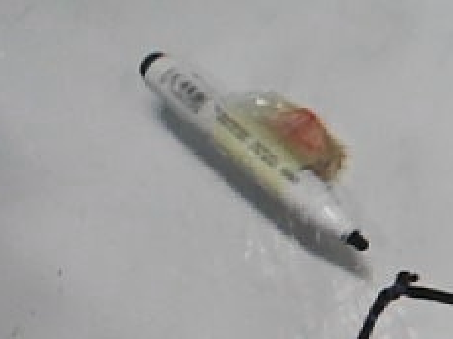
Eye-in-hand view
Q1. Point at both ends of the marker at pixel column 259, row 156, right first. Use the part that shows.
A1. column 366, row 247 and column 145, row 57

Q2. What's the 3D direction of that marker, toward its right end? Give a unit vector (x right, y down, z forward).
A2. (0.58, 0.53, -0.62)

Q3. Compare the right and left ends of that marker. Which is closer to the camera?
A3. right

